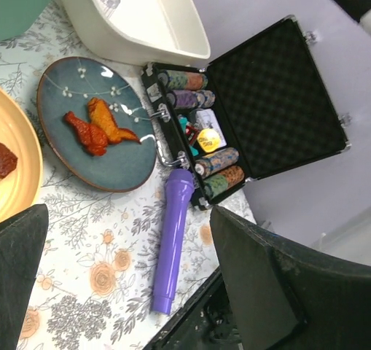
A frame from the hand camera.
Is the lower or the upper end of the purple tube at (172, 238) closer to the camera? The lower end.
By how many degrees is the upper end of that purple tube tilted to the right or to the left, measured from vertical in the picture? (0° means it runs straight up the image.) To the right by 9 deg.
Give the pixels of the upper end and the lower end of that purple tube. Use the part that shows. (182, 169) and (160, 313)
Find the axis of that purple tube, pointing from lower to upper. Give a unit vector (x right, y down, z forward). [0.12, -0.84, 0.53]
